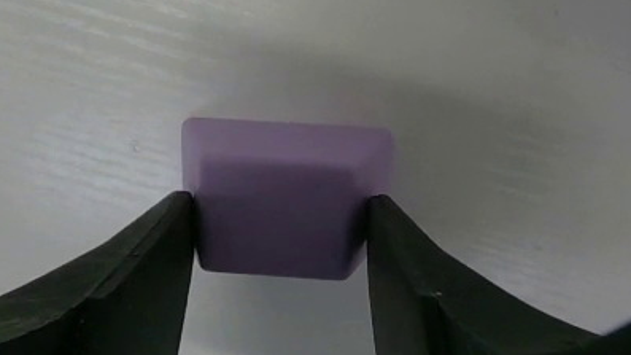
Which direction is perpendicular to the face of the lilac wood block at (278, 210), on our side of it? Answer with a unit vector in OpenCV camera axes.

x=-0.05, y=0.40, z=-0.92

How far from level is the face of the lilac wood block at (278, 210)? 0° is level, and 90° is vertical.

1°

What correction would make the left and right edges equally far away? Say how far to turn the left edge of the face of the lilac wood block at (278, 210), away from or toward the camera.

turn it 6° toward the camera

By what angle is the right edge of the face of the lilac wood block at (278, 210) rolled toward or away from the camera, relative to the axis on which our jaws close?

3° toward

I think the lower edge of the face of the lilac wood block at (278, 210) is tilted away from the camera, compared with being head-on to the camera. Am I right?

yes

